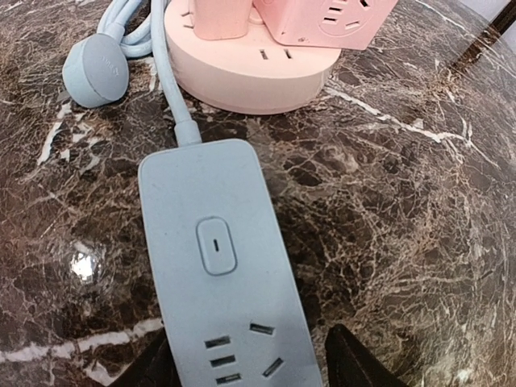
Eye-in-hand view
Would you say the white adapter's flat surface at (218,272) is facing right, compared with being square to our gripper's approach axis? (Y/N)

Y

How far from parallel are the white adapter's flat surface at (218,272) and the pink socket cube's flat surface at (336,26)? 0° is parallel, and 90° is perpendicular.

86 deg.

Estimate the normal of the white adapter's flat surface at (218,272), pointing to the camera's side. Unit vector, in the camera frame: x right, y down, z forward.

[0.17, -0.34, -0.93]

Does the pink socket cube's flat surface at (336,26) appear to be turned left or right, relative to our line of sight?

Right.

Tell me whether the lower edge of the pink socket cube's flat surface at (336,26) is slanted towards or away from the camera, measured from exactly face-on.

Away.

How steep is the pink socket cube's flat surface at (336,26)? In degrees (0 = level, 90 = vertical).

87 deg.

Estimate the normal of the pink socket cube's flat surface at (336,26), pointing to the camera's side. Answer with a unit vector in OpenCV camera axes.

[0.29, 0.89, -0.34]

